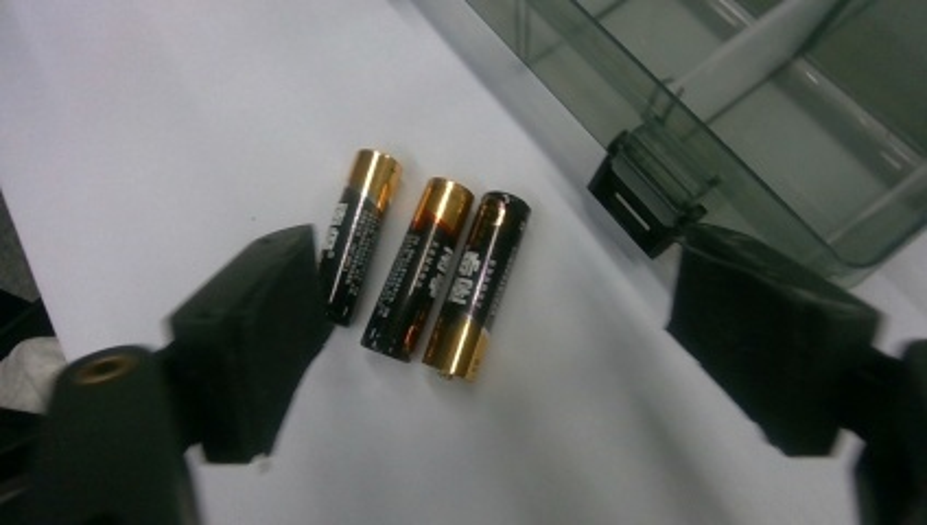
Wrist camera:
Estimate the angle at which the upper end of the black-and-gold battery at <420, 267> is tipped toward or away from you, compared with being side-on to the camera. 7 degrees away
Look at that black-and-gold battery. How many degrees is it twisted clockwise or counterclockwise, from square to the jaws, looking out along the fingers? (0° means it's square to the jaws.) 23 degrees CW
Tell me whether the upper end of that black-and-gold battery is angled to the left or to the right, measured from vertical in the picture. right
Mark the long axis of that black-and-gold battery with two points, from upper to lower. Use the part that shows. <454, 182> and <385, 354>
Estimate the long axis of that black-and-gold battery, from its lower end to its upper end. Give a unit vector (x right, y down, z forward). [0.36, -0.92, 0.16]
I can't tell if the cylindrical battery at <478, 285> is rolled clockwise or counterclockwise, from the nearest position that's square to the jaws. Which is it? CW
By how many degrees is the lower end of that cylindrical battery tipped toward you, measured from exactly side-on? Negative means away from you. 7
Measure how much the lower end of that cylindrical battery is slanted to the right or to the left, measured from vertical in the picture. 19 degrees left
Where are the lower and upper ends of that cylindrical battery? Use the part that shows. <447, 377> and <509, 194>
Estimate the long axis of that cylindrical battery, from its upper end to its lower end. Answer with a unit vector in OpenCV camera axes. [-0.33, 0.93, -0.16]
